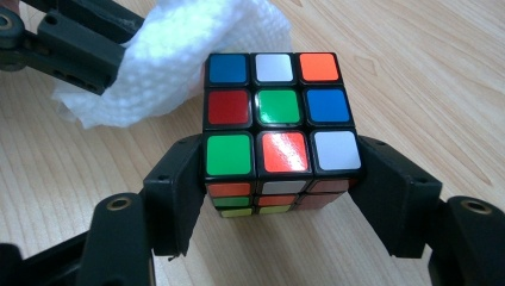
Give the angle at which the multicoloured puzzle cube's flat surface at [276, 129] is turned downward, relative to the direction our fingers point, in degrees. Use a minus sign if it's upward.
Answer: -38
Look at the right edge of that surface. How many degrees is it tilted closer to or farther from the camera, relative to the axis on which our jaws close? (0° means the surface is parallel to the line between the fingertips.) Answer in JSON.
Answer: {"direction": "farther", "degrees": 3}
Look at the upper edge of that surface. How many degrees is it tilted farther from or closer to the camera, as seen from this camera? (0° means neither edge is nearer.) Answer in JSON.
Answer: {"direction": "farther", "degrees": 24}
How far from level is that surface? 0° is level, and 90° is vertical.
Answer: 6°
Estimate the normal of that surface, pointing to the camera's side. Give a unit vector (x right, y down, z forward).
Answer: [0.07, -0.35, -0.93]
